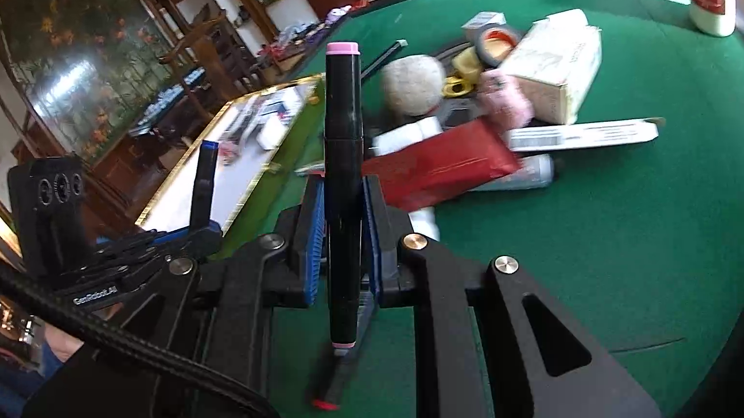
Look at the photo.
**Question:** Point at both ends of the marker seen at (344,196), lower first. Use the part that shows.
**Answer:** (344,348) and (342,42)

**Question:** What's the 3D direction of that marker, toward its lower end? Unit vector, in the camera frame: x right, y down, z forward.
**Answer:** (-0.01, 0.95, 0.32)

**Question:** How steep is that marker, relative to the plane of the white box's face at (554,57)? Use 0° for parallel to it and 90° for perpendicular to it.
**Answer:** 49°

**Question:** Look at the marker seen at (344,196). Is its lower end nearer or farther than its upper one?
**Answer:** farther

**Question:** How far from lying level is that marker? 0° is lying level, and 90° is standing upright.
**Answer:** 49°

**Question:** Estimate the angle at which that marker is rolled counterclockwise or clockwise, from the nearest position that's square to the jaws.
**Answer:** 1° CCW

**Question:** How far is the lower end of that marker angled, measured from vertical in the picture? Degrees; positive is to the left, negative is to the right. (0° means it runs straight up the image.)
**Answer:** 0

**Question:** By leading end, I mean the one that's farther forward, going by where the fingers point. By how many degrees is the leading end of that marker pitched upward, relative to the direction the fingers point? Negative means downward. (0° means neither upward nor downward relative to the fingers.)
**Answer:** 75

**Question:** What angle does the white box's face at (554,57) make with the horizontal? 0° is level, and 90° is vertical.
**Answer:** 1°

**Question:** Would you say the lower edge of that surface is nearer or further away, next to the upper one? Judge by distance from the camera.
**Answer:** nearer

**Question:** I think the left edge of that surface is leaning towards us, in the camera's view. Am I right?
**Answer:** no

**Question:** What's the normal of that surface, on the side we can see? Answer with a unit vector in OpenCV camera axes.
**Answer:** (-0.41, -0.56, -0.72)

